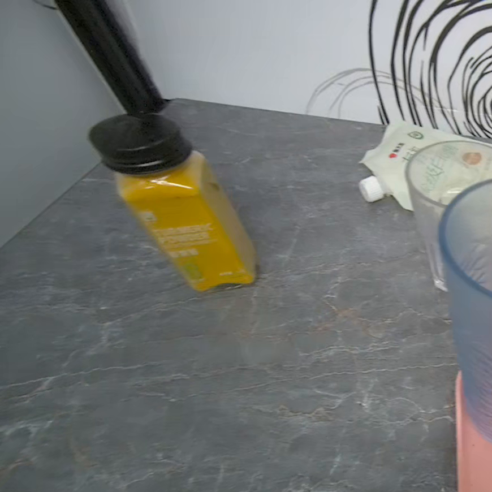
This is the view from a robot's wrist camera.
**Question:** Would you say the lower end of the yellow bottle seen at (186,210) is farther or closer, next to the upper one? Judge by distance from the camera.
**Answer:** farther

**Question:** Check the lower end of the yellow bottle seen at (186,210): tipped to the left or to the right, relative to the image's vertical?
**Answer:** right

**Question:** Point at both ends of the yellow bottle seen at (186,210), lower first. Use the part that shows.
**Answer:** (235,289) and (125,114)

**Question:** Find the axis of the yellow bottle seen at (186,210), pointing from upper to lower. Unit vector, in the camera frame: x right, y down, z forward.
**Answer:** x=0.33, y=0.79, z=0.52

